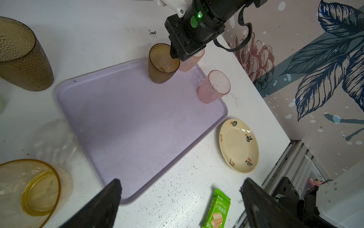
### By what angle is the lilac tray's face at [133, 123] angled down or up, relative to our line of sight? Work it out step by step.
Normal (right, down, forward): (0.38, -0.35, -0.86)
Result: 16° up

